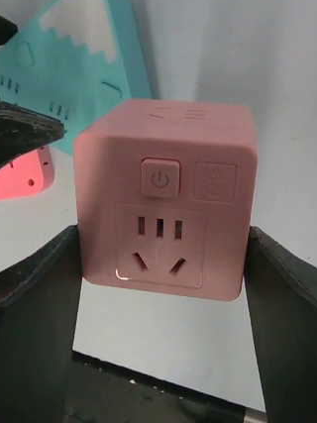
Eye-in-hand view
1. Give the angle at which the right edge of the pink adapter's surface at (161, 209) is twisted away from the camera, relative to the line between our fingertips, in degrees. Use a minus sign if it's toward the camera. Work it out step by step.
Normal (right, down, forward): [-0.12, 0.39, -0.91]
Line between the fingertips: [1.00, -0.01, -0.03]
Result: -5
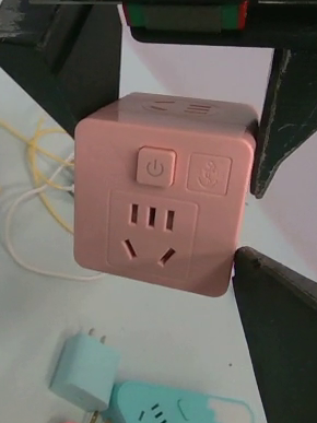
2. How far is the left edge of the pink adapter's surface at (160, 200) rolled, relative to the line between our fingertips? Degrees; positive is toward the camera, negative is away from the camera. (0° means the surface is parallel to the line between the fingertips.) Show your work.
Normal (right, down, forward): [-0.27, 0.35, -0.90]
Line between the fingertips: [0.99, -0.01, 0.11]
Result: -21
